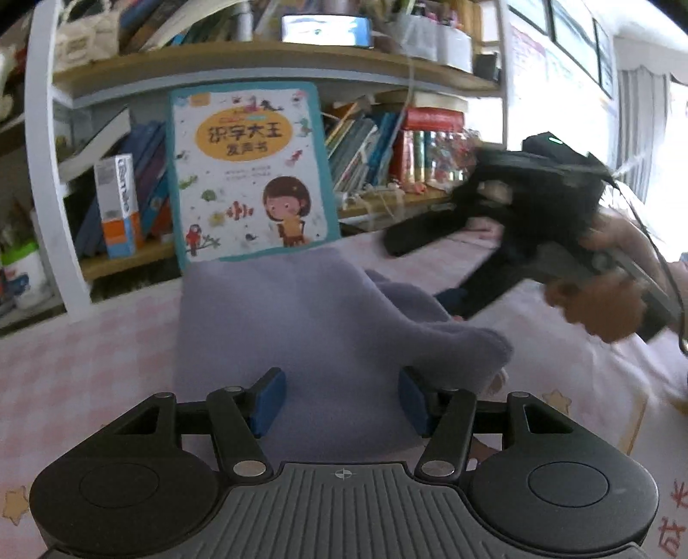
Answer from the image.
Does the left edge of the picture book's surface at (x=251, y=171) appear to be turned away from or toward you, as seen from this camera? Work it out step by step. Normal (right, down, forward): [0.42, 0.03, -0.91]
Result: toward
